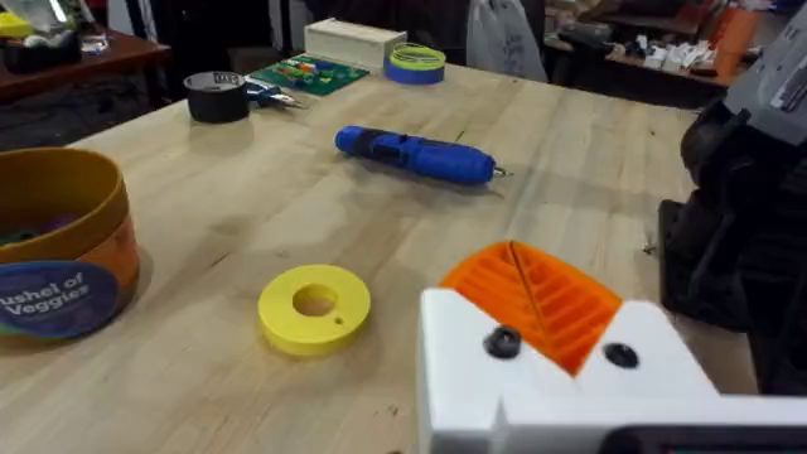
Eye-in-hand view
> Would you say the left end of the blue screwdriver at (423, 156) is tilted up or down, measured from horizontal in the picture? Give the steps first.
Ends: left (336, 135); right (510, 177)
Result: up
